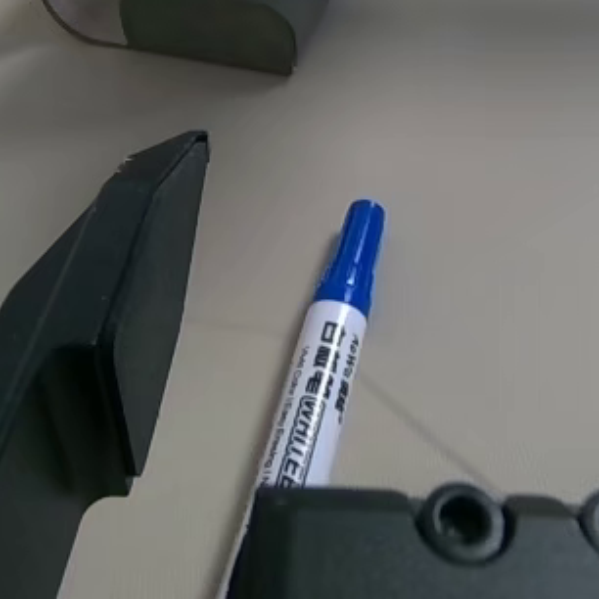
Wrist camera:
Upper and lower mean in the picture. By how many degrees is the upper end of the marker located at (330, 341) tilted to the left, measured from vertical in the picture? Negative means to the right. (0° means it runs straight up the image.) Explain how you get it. Ends: upper (369, 201); lower (288, 496)
Result: -15
